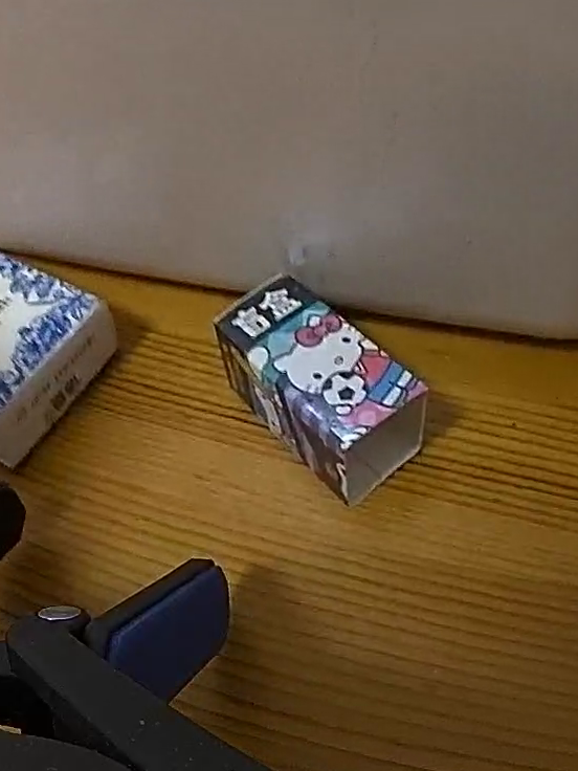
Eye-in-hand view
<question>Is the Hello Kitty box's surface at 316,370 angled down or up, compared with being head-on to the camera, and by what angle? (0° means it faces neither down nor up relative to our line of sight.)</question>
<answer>39 degrees up</answer>
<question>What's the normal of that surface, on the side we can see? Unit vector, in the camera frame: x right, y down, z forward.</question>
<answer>[-0.16, -0.61, -0.78]</answer>
